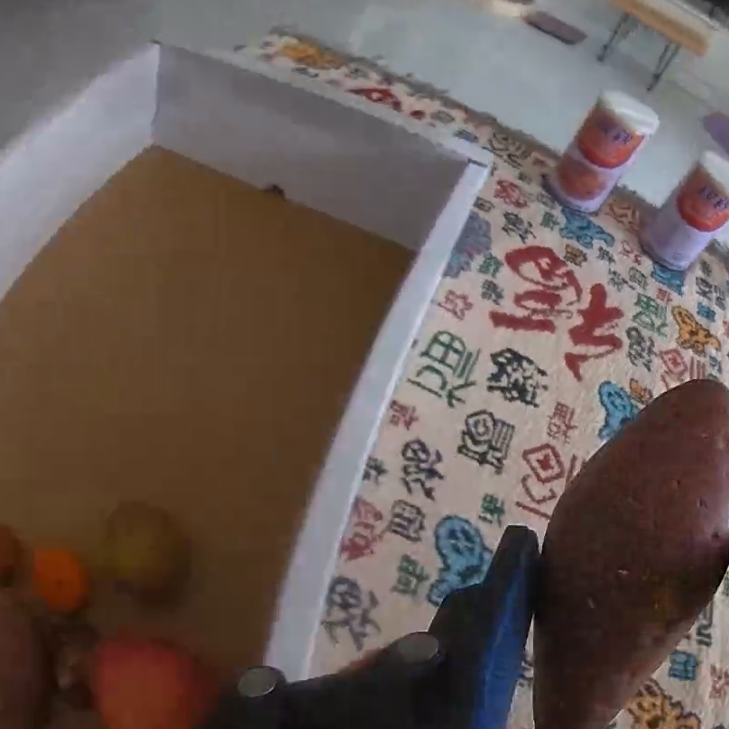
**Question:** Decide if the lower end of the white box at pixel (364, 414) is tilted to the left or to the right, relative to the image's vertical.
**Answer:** To the left

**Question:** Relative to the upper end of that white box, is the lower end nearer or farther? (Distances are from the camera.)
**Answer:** Nearer

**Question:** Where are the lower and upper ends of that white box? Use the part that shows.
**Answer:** (285, 676) and (481, 165)

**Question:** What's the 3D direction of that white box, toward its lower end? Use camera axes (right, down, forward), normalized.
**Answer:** [-0.34, 0.75, -0.56]

